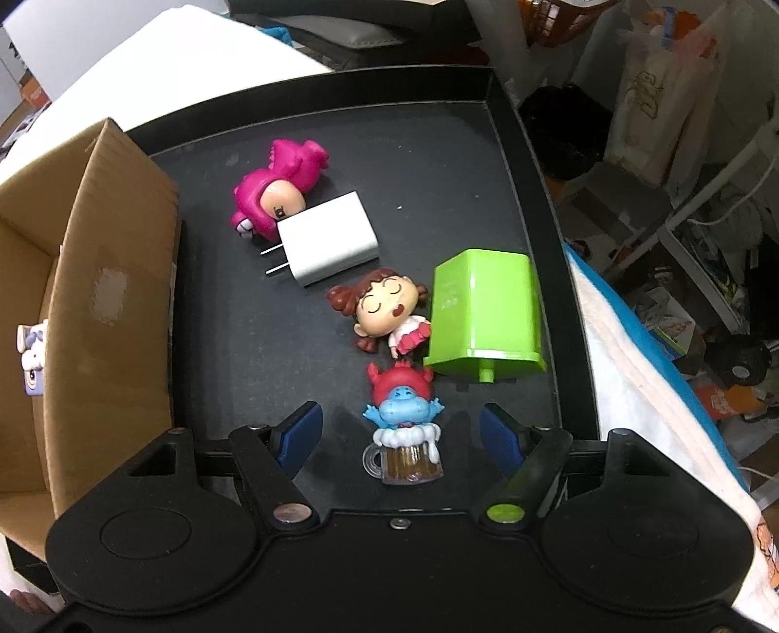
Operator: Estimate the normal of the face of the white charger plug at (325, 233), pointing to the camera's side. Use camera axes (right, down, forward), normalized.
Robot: [-0.02, -0.24, -0.97]
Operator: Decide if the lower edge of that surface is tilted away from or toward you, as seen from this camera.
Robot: Toward.
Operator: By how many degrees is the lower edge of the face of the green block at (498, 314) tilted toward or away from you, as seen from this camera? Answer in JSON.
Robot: {"direction": "toward", "degrees": 20}
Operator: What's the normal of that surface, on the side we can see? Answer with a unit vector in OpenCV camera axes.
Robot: [-0.06, -0.33, -0.94]
